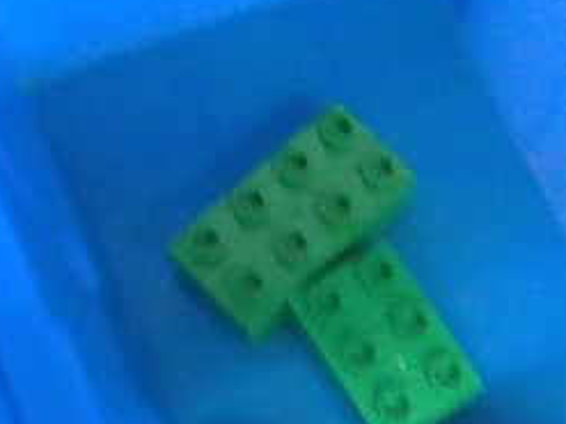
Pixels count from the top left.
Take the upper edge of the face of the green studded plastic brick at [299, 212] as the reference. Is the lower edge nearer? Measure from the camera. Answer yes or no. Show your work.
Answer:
Normal (right, down, forward): (-0.02, -0.42, -0.91)
Result: yes
